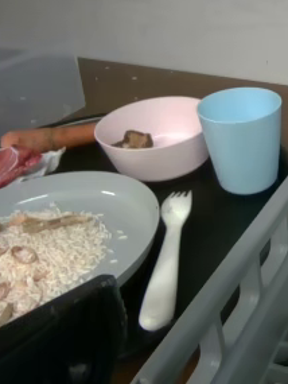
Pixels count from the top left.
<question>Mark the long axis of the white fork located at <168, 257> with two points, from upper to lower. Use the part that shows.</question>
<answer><180, 190> and <155, 331></answer>
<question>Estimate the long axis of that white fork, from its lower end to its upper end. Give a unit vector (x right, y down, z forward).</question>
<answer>(0.16, -0.59, 0.79)</answer>
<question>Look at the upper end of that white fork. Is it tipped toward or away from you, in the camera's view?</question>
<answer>Away</answer>
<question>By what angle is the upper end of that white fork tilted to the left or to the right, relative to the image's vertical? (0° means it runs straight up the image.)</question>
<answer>10 deg right</answer>
